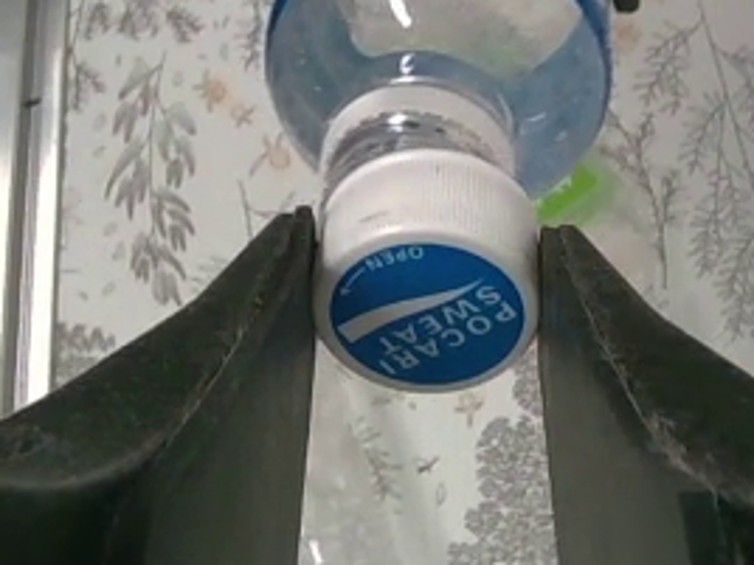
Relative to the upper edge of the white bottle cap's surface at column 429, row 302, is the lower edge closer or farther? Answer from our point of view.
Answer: farther
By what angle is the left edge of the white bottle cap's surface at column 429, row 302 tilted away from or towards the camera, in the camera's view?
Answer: 0 degrees
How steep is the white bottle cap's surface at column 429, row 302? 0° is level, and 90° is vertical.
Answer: 56 degrees
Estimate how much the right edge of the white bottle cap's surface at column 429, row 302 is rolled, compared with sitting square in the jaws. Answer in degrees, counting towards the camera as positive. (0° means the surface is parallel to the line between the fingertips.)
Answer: -1
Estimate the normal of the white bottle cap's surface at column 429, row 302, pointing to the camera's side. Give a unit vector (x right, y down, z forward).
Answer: [-0.04, 0.64, -0.76]
